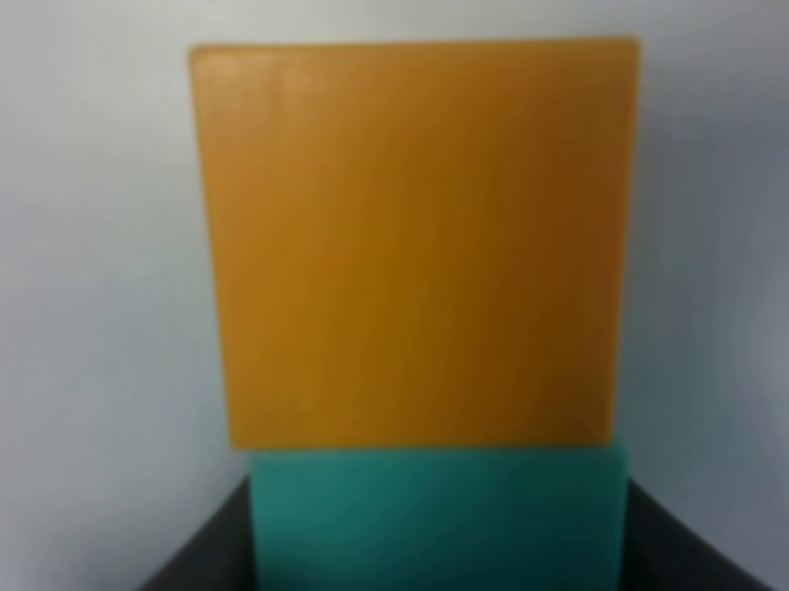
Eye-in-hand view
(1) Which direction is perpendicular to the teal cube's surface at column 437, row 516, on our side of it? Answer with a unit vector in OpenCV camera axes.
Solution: (-0.02, 0.30, -0.95)
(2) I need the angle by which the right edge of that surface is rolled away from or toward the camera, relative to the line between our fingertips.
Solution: toward by 3 degrees
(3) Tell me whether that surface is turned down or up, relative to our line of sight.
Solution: down
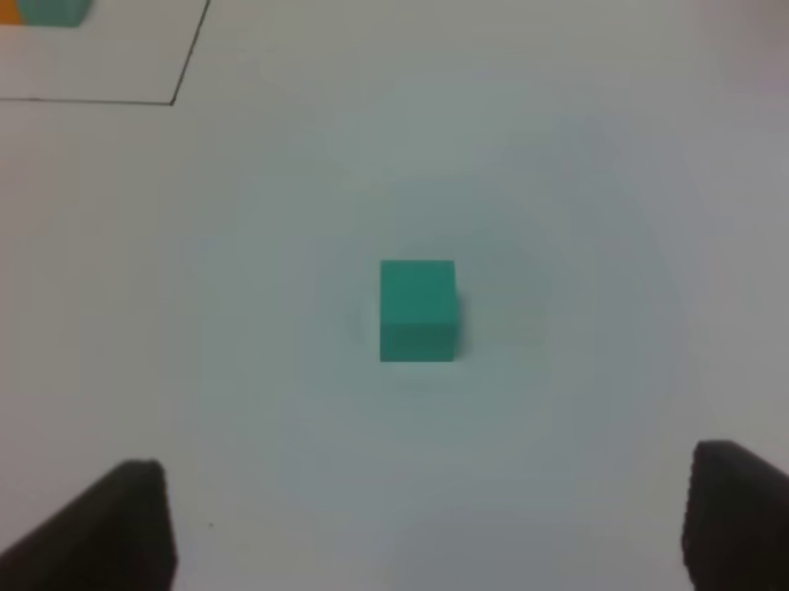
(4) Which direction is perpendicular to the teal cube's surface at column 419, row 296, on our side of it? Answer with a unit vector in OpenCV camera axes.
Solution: (0.03, -0.58, -0.82)
